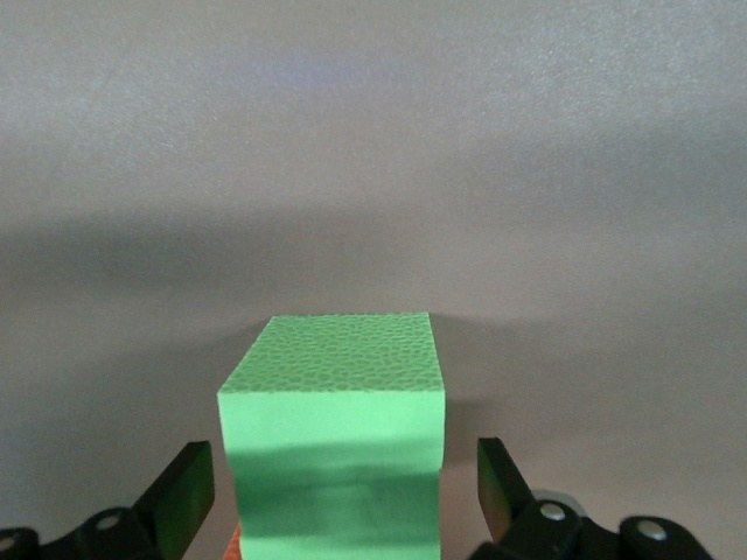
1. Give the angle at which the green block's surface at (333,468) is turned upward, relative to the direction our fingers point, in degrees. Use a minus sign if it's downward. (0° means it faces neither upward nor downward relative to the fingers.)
-8
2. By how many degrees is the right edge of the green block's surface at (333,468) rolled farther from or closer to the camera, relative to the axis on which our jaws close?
Closer by 3°.
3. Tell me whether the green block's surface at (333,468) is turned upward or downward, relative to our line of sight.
Down.
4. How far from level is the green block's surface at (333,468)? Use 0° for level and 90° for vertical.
1°.
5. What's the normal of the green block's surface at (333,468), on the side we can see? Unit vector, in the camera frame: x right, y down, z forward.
(-0.05, 0.25, -0.97)
